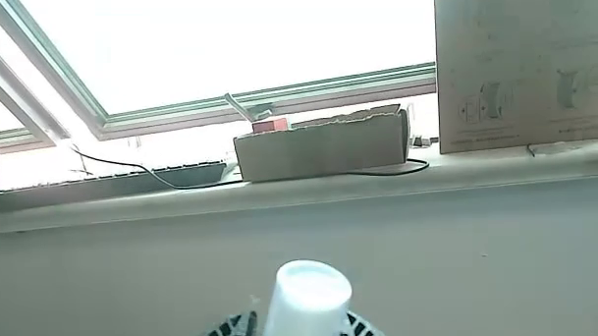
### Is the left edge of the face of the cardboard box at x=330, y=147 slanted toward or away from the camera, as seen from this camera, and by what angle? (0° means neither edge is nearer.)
11° away from the camera

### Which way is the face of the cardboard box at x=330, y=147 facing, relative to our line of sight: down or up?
down

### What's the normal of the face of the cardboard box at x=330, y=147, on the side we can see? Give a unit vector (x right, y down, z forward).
[-0.26, 0.21, -0.94]

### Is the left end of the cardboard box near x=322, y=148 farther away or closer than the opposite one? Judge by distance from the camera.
farther away

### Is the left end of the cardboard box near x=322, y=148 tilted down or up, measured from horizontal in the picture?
down

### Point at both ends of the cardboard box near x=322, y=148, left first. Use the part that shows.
x=238, y=165 and x=409, y=131

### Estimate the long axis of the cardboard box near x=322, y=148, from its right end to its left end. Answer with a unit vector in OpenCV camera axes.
[-0.94, 0.17, 0.29]

